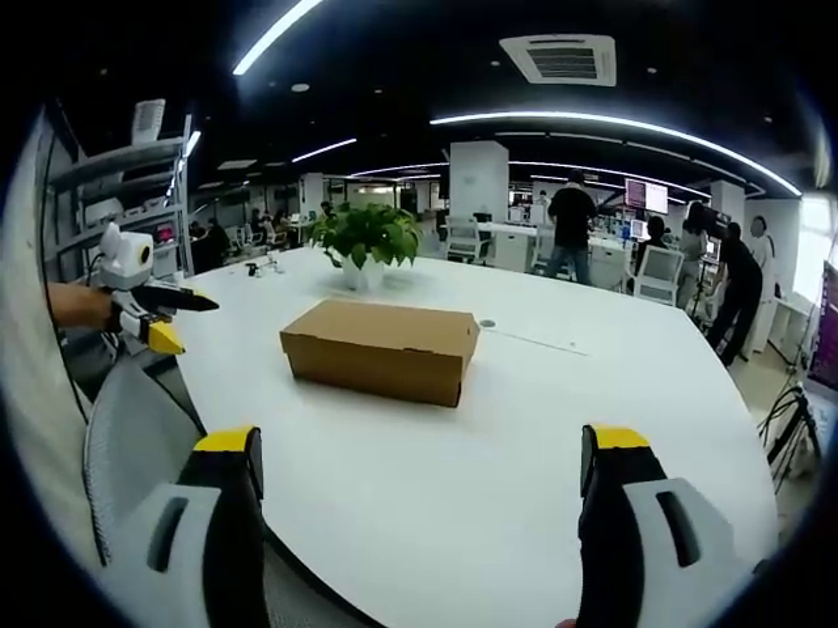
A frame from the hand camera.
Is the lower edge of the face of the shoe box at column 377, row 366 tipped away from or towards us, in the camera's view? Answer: Away
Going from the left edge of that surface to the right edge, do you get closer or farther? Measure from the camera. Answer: Closer
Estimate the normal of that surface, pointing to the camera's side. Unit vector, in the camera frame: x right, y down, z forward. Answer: [-0.24, 0.40, -0.88]
